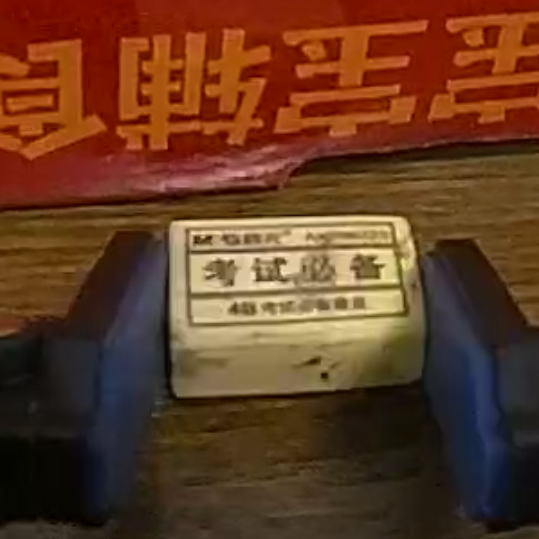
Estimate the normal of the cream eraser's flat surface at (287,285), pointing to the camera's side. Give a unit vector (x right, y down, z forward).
(0.02, -0.68, -0.73)
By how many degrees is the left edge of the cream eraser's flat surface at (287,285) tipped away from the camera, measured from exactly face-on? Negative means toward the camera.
-2
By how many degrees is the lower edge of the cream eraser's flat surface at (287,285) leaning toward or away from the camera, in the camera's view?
43° toward the camera
